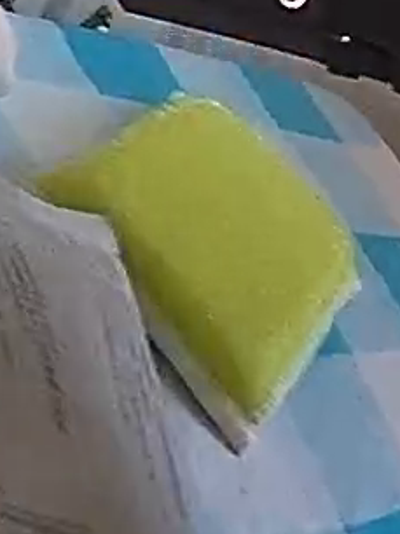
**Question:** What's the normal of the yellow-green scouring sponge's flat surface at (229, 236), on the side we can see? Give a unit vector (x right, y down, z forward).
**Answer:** x=0.64, y=-0.60, z=-0.48

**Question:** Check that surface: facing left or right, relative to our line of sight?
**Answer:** Right.

